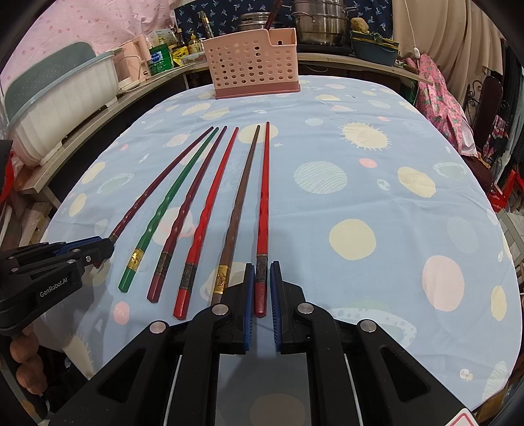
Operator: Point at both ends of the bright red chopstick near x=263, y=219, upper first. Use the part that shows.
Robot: x=267, y=122 and x=259, y=317
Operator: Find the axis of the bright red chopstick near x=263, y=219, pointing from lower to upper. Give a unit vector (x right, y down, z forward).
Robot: [0.04, -0.77, 0.64]
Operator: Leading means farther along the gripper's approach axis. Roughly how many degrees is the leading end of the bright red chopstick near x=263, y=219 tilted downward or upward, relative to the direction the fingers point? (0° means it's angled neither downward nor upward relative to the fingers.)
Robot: upward by 38 degrees
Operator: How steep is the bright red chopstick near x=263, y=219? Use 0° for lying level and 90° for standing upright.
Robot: 0 degrees
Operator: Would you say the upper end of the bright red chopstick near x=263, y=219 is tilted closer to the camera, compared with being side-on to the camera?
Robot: no
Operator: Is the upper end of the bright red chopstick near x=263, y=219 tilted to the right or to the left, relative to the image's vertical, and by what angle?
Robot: to the right by 2 degrees
